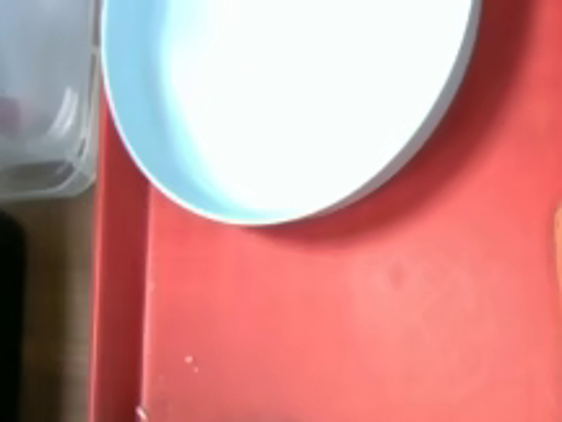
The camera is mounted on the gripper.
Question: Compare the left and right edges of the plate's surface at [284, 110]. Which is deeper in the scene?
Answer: left

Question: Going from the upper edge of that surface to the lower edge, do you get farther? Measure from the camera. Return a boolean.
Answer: false

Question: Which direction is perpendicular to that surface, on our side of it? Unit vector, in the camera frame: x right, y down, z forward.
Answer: [-0.65, -0.27, -0.71]

